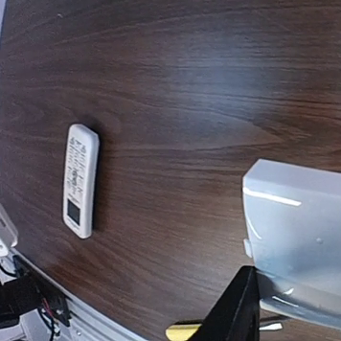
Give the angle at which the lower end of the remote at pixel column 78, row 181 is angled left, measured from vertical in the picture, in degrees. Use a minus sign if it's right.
4
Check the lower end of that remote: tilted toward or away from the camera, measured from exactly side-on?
away
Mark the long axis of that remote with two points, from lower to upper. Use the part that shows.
column 77, row 237 and column 84, row 125
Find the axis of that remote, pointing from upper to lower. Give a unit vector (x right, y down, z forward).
x=-0.18, y=0.91, z=0.36
